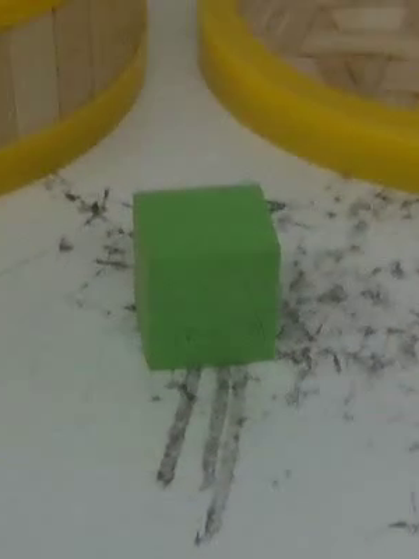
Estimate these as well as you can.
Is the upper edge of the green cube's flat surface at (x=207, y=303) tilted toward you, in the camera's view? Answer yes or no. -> Yes
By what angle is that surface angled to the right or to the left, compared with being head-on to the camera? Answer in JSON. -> {"direction": "right", "degrees": 7}
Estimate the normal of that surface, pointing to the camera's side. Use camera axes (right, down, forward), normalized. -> [0.11, 0.48, -0.87]
